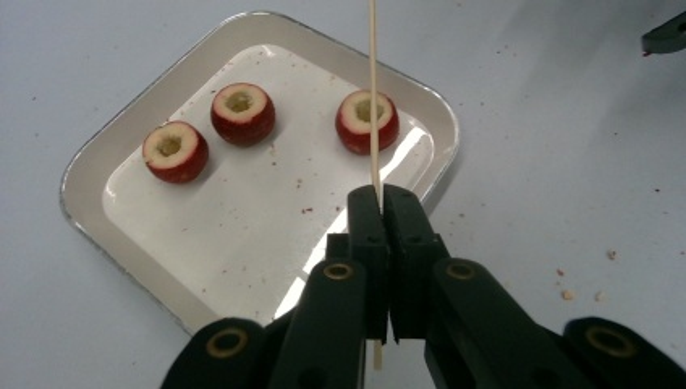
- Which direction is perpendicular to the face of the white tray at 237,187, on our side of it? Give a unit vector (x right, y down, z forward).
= [-0.06, -0.39, -0.92]
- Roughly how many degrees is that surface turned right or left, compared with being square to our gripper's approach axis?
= Left by 4°
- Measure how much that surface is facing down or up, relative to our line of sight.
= Up by 26°
